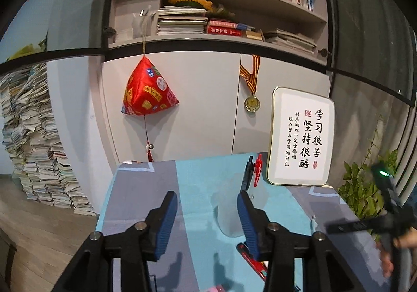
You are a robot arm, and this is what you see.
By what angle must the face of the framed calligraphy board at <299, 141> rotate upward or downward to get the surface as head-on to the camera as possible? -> turn it 3 degrees upward
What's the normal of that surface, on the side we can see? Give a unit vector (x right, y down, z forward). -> x=-0.10, y=0.07, z=-0.99
